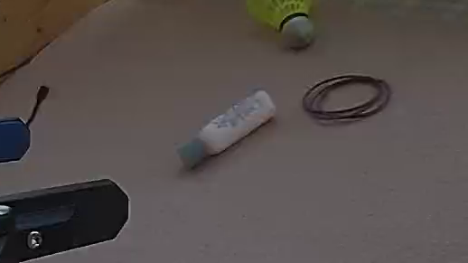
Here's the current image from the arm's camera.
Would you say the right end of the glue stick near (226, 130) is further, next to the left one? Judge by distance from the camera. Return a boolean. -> true
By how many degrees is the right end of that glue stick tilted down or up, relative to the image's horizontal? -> 34° up
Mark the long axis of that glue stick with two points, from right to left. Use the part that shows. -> (271, 99) and (181, 161)
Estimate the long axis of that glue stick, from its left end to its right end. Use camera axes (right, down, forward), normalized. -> (0.83, -0.54, 0.15)
